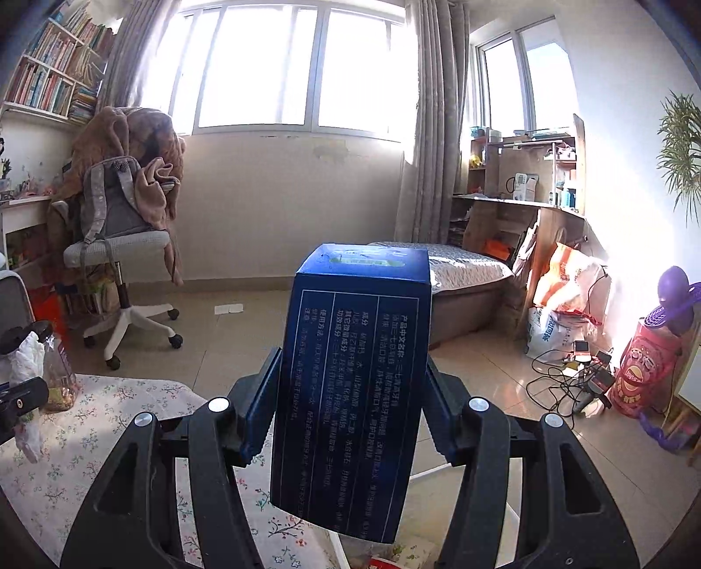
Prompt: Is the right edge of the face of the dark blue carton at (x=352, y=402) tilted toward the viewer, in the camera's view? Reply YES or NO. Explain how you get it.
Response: Normal (right, down, forward): (-0.16, -0.26, -0.95)
Result: YES

